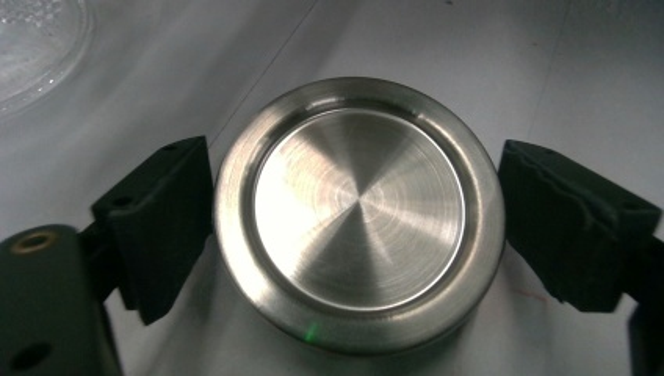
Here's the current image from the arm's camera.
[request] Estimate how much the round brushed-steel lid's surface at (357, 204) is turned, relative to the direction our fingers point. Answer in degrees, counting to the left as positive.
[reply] -2
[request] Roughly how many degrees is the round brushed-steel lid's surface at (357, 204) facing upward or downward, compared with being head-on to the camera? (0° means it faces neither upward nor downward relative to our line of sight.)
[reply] 18 deg upward.
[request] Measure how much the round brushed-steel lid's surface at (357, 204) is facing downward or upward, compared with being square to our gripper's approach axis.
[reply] 38 deg upward.
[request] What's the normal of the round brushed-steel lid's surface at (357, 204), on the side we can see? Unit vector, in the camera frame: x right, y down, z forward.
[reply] x=0.03, y=-0.35, z=-0.94
